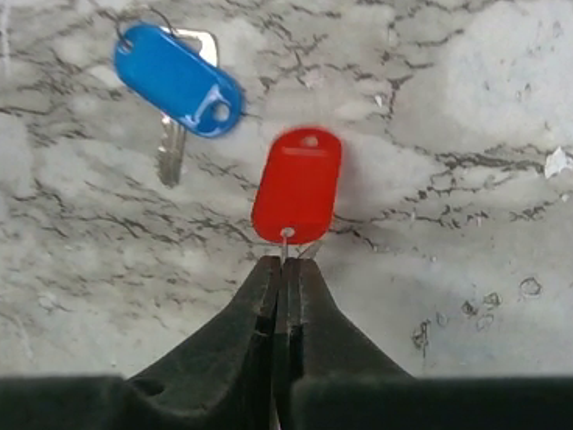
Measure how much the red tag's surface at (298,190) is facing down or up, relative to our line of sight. 37° up
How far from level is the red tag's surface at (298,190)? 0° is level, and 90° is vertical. 46°
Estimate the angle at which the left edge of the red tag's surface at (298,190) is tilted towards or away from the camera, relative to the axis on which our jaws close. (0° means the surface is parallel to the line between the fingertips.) 11° towards
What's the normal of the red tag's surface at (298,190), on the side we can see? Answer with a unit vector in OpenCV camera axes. [0.17, -0.56, -0.81]
